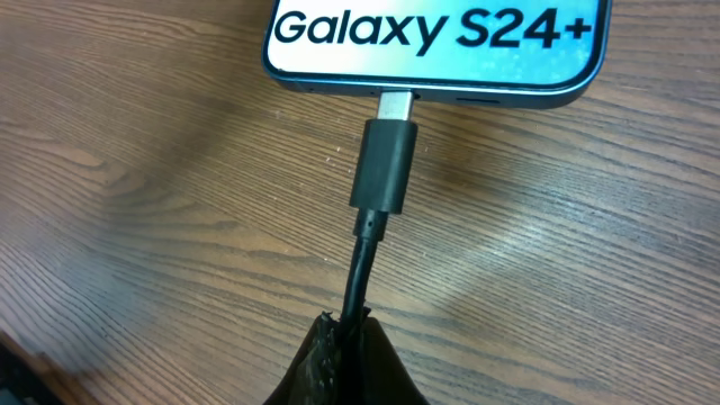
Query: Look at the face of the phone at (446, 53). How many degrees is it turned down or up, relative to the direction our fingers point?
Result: 32 degrees up.
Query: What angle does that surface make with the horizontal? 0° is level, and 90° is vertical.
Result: 5 degrees.
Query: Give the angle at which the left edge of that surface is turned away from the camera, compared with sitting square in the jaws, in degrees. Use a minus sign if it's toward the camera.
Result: 17
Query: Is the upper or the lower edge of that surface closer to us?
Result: Lower.
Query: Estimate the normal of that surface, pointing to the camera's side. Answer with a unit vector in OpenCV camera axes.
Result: (-0.28, -0.13, -0.95)
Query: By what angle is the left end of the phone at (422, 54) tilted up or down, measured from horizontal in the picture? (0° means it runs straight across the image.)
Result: 2 degrees up.
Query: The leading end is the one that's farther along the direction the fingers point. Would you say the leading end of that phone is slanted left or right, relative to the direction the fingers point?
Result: Left.
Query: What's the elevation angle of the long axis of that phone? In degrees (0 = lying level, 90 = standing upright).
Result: 4 degrees.
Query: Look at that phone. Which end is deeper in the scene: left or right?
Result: Left.
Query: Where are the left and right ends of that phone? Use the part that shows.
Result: (262, 48) and (602, 62)
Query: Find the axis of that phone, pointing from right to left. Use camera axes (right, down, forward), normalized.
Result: (-0.94, -0.17, 0.30)
